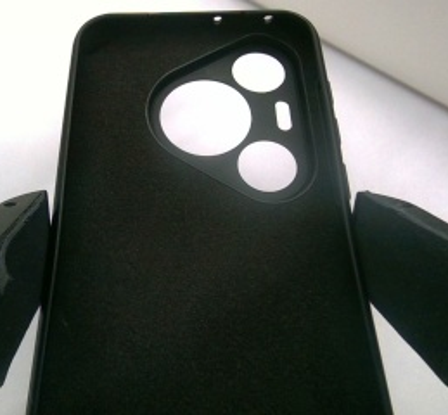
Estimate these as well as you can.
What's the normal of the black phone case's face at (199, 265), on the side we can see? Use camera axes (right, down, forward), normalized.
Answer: x=0.14, y=-0.41, z=-0.90
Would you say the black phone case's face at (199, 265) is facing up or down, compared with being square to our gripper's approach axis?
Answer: up
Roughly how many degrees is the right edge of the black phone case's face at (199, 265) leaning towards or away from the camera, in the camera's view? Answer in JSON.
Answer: {"direction": "away", "degrees": 5}
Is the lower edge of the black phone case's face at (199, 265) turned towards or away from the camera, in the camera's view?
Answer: towards
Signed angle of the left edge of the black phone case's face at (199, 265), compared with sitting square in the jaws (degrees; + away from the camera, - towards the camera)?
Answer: 1
